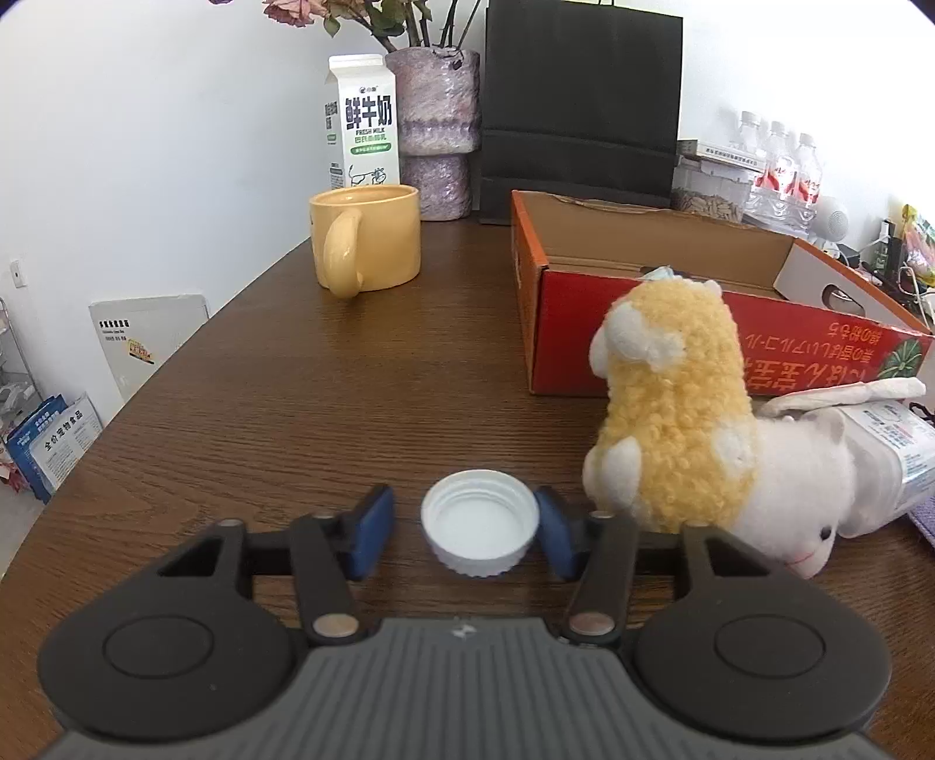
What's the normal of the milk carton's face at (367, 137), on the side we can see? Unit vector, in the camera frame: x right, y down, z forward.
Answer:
[0.54, 0.46, -0.71]
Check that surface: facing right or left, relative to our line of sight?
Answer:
Right
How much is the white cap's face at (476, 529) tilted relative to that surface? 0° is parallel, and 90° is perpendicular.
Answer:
87°
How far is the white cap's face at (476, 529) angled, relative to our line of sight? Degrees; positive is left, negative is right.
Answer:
0
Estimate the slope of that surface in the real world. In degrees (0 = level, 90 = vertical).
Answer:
4°
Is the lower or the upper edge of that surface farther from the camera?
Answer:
Upper
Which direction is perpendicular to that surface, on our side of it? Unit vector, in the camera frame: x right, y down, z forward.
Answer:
[-0.02, -0.79, -0.61]
